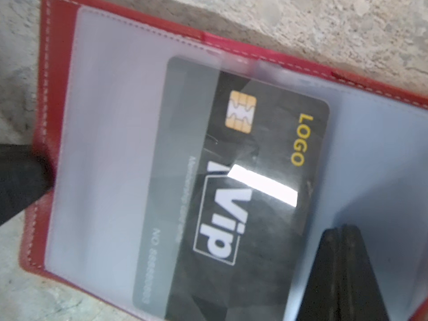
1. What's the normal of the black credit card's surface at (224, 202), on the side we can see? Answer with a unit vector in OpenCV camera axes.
[-0.51, 0.30, -0.81]
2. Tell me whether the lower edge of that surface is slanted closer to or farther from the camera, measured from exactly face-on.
farther from the camera
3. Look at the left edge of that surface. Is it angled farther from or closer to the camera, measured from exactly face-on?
farther from the camera
